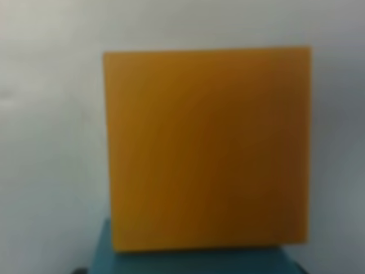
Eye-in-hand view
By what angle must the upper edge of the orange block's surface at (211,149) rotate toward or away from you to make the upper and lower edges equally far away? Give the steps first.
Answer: Normal (right, down, forward): (0.14, 0.09, -0.99)
Result: Turn it away from me by 7°
